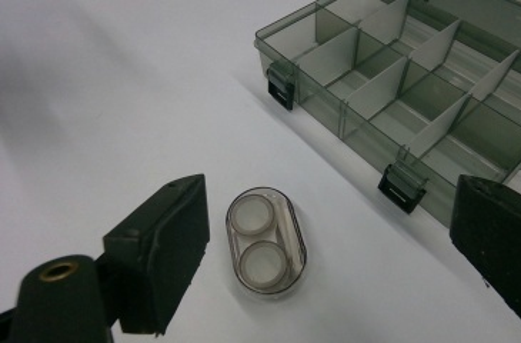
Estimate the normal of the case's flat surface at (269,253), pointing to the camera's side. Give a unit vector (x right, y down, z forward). x=-0.13, y=-0.50, z=-0.86
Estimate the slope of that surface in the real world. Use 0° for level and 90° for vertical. 2°
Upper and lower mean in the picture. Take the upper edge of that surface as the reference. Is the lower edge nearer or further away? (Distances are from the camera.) Nearer
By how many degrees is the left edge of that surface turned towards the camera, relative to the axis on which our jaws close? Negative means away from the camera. -1
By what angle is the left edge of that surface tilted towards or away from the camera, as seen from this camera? 7° away
